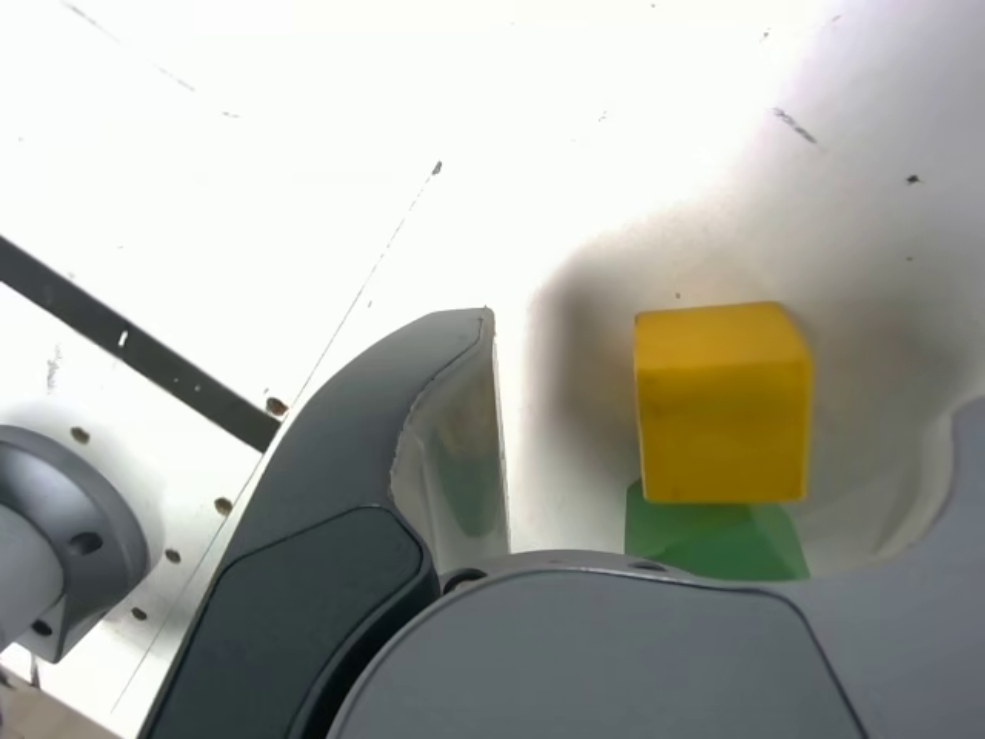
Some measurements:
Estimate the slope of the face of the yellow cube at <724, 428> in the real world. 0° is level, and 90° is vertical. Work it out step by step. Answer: Normal (right, down, forward): (-0.19, 0.40, -0.90)
Up: (-0.22, 0.44, -0.87)
Result: 3°
